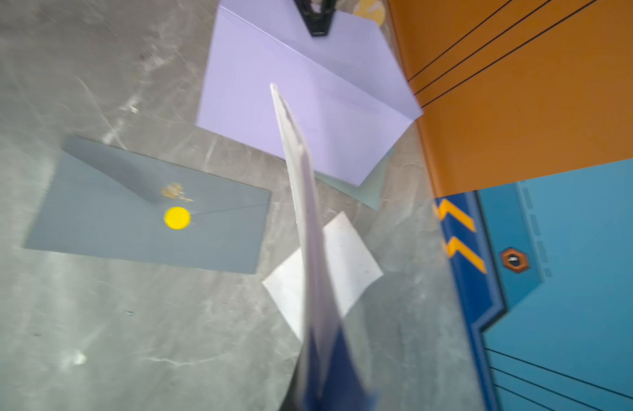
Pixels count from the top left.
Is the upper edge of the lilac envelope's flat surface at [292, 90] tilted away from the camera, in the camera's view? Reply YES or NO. NO
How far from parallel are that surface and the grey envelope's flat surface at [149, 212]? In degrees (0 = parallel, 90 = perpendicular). 70 degrees.
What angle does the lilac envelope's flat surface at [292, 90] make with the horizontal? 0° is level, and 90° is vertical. 70 degrees.
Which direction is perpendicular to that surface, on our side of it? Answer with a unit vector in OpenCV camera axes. [-0.07, 0.82, -0.56]
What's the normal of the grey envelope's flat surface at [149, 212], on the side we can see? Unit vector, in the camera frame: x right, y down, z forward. [0.46, -0.14, -0.88]
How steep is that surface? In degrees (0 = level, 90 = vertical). 1 degree.
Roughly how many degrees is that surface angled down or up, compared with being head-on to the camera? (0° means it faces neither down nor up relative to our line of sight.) Up by 7 degrees.
